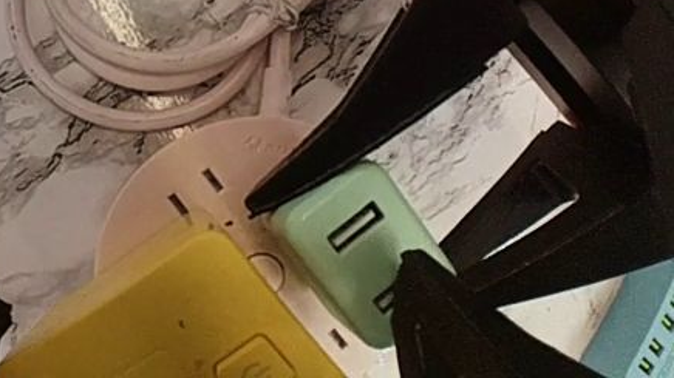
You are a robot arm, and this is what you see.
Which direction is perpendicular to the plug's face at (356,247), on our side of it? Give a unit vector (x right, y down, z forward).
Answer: (0.26, 0.04, -0.97)
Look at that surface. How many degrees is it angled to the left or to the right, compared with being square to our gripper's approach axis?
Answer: 0°
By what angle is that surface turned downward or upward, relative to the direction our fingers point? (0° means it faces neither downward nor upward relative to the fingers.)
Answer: Up by 41°
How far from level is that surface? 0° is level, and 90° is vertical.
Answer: 4°
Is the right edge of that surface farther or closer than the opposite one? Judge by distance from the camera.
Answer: Farther
